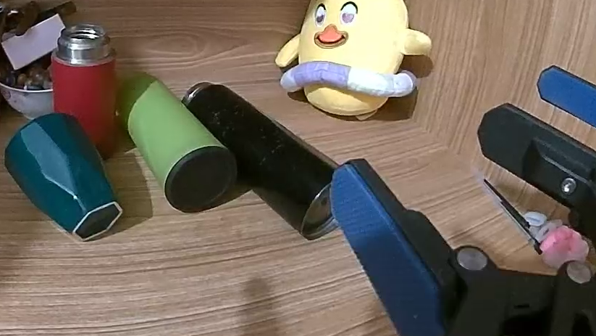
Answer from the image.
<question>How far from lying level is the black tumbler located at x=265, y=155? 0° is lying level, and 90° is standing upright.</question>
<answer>6 degrees</answer>
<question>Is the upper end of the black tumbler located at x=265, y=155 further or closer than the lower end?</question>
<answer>Further</answer>
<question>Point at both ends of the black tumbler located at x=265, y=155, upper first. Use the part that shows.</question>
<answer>x=197, y=83 and x=333, y=227</answer>
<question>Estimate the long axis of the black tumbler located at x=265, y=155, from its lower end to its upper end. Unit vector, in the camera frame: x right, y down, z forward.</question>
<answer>x=-0.60, y=-0.60, z=0.53</answer>
